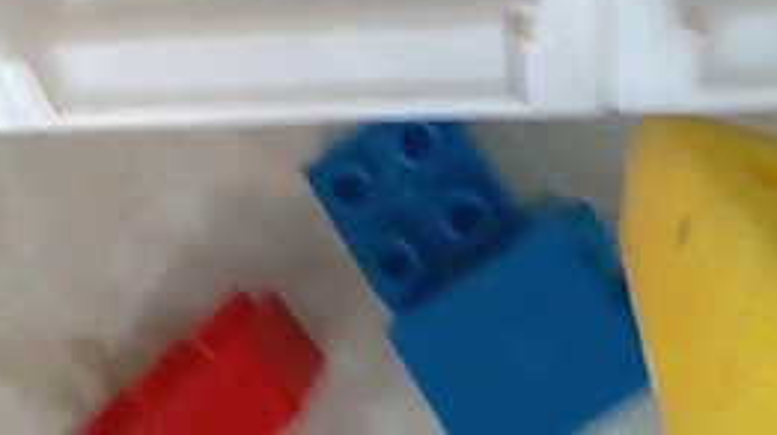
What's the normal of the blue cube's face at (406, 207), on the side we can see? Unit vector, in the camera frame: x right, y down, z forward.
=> [-0.24, 0.17, -0.95]
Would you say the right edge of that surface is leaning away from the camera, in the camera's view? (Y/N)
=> N
